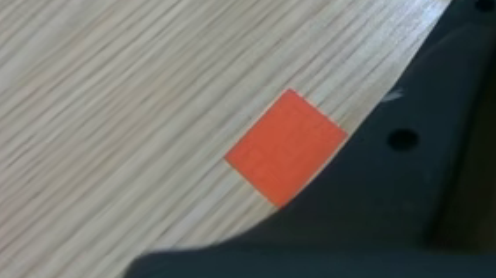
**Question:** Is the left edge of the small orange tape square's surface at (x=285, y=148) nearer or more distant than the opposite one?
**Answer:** More distant

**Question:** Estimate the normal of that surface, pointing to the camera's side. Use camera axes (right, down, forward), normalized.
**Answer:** x=-0.45, y=-0.31, z=-0.84

